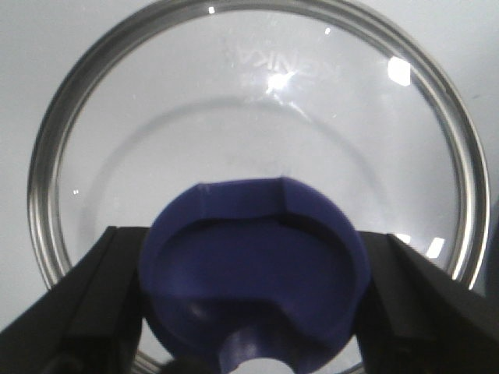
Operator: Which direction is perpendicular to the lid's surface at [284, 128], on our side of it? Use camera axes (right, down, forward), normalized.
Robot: (0.01, 0.19, -0.98)
